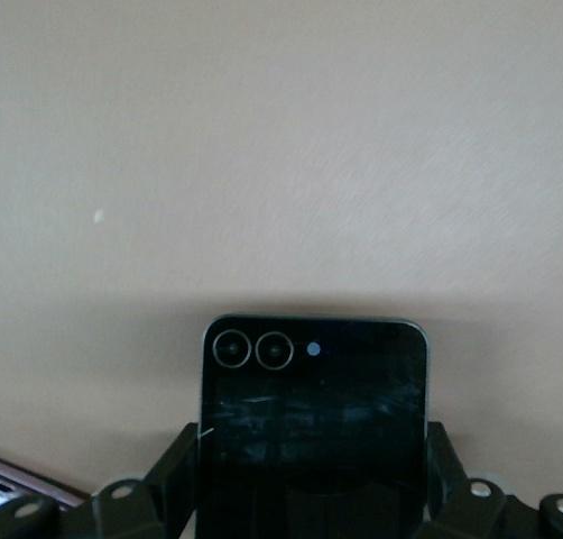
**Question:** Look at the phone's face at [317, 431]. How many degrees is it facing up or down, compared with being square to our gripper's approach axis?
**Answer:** Up by 11 degrees

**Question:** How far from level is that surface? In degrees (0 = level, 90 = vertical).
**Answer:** 8 degrees

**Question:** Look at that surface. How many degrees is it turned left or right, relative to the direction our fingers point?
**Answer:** Right by 1 degree

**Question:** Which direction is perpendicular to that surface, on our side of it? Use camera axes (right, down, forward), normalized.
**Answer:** [-0.13, -0.11, -0.99]

